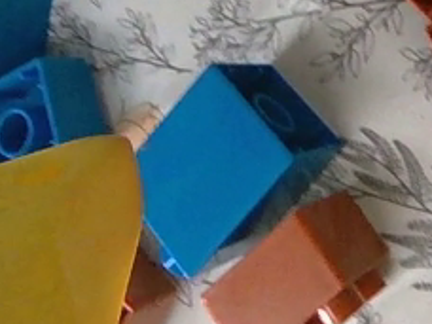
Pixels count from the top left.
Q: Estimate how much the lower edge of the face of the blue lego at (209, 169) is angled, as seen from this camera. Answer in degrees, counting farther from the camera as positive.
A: 6
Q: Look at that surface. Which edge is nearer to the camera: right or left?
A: The right edge.
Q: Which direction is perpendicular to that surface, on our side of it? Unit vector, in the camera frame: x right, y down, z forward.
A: [-0.52, 0.08, -0.85]
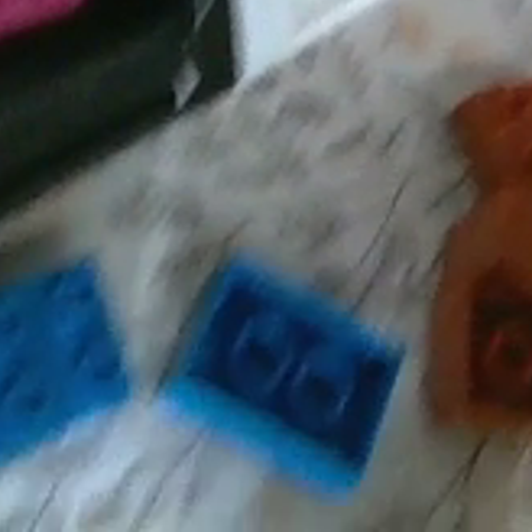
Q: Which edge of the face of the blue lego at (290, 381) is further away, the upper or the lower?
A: The upper edge.
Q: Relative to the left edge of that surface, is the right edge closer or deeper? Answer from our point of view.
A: Deeper.
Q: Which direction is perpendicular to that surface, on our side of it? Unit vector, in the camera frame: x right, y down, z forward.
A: [0.35, -0.23, -0.91]
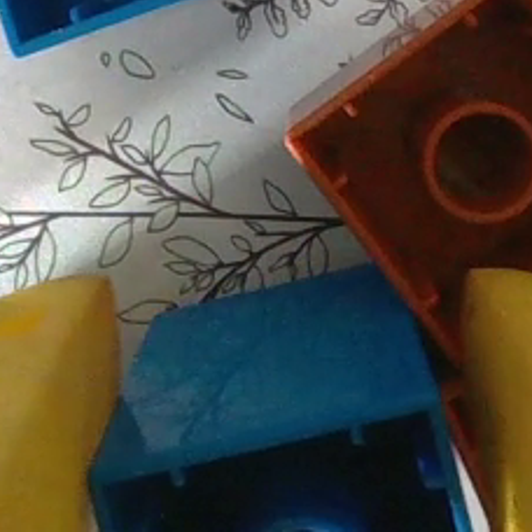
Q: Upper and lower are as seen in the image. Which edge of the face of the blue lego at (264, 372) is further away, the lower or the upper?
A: The upper edge.
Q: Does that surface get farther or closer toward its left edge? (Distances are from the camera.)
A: Farther.
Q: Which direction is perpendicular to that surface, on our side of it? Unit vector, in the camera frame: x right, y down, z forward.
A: [-0.23, -0.94, -0.24]
